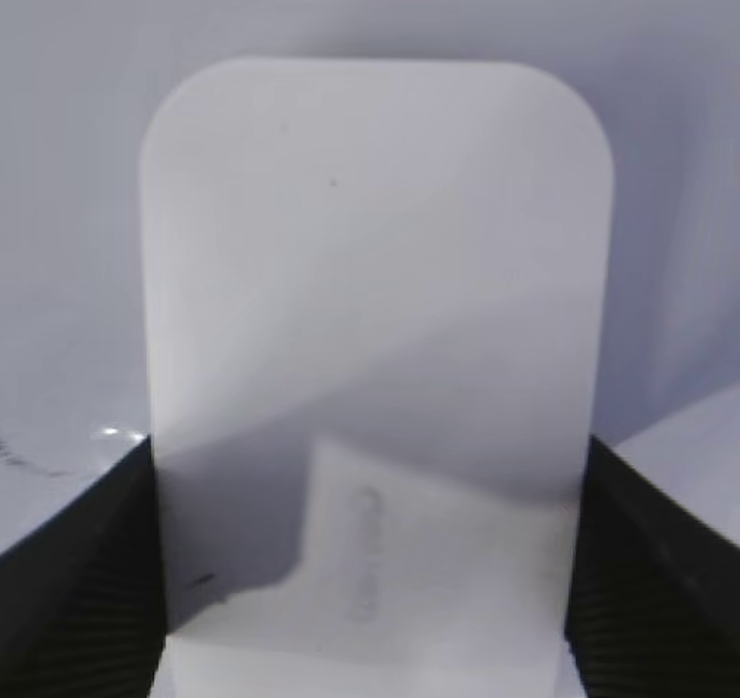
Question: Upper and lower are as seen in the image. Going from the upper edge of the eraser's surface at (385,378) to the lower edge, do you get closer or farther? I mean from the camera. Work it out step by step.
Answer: Normal (right, down, forward): [-0.01, 0.29, -0.96]
Result: farther

